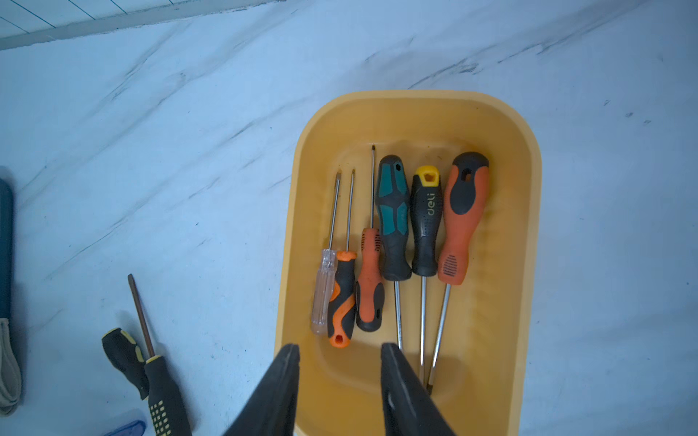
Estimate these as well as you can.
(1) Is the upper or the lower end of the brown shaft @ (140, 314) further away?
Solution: upper
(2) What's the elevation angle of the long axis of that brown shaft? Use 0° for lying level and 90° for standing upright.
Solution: 4°
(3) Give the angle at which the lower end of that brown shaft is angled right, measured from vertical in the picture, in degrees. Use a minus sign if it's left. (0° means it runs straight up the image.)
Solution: 16
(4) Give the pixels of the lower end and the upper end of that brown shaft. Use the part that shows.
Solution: (152, 356) and (129, 274)
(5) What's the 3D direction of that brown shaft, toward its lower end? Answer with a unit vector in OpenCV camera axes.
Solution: [0.46, 0.87, -0.20]
